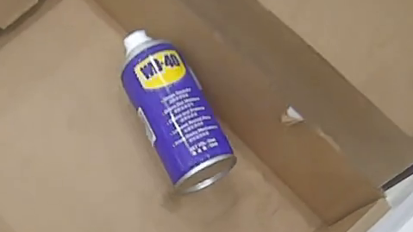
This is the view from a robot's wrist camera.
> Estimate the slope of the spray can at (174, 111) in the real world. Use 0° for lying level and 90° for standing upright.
1 degree.
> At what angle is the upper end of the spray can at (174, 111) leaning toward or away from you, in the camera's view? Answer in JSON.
{"direction": "away", "degrees": 24}
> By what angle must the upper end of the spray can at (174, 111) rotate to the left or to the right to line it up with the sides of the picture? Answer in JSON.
{"turn": "right", "degrees": 26}
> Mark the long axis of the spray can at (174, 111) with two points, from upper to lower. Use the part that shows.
(135, 30) and (209, 185)
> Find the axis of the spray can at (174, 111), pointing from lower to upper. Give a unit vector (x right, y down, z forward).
x=-0.44, y=-0.82, z=0.36
